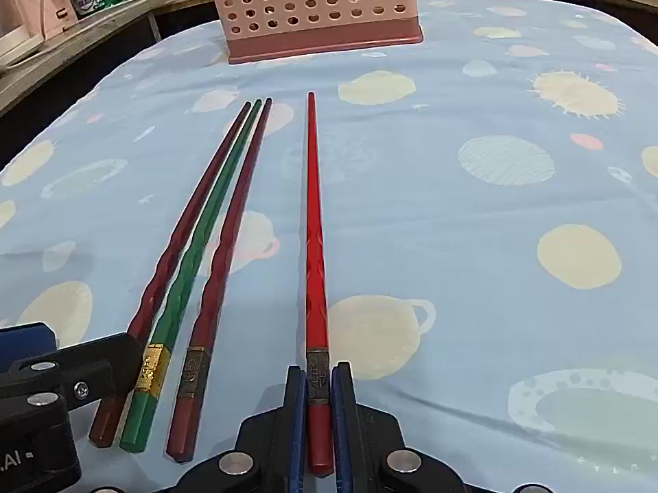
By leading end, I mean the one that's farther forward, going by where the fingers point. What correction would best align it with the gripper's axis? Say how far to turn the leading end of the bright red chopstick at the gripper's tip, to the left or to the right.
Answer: turn it 2° to the right
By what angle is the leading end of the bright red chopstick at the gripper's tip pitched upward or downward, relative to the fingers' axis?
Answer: 31° upward
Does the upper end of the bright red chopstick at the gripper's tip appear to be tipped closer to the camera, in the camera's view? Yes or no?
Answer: no
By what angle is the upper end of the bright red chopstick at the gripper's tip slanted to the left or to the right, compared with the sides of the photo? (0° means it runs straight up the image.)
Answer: 1° to the left
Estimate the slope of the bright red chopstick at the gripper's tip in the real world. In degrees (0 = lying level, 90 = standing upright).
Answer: 2°
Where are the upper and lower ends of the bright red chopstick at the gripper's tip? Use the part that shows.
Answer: x=310, y=92 and x=320, y=475
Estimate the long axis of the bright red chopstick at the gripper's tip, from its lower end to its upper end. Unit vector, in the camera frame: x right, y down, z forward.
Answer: x=-0.04, y=-0.67, z=0.74
